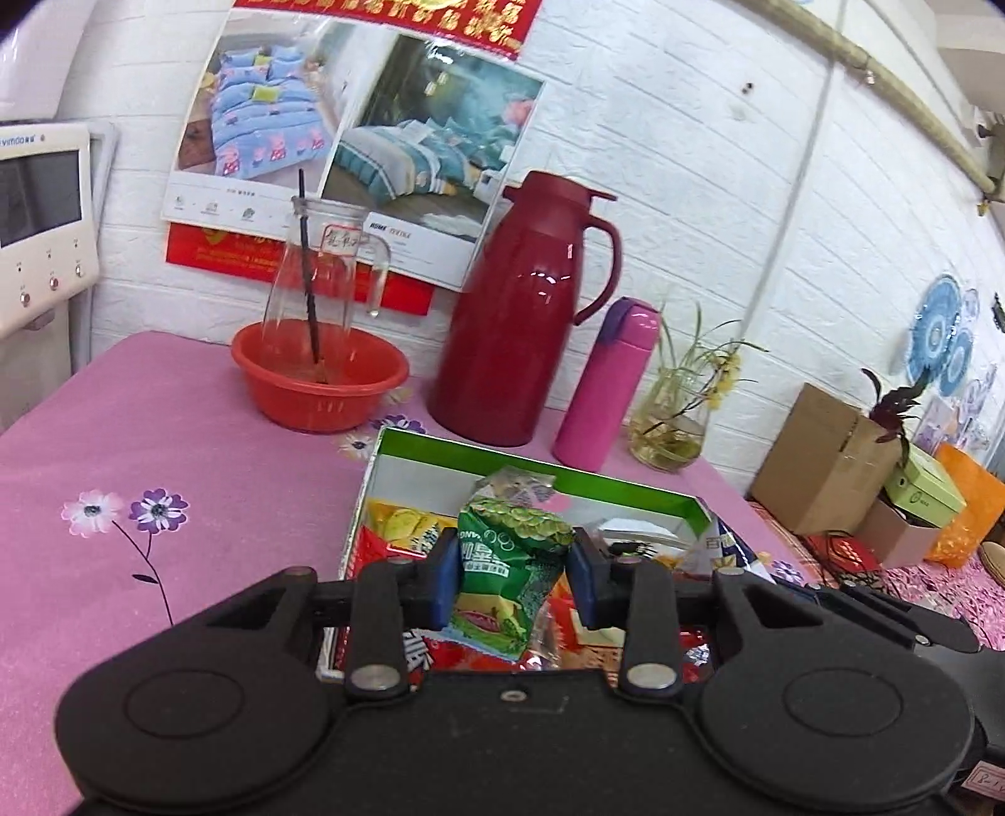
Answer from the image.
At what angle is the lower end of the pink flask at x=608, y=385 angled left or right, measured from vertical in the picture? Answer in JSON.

{"direction": "left", "degrees": 24}

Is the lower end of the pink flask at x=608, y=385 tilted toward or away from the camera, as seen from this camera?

away

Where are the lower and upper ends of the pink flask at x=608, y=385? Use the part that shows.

x=571, y=467 and x=644, y=302

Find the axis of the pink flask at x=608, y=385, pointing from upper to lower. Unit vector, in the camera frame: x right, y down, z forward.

(-0.32, 0.86, 0.39)

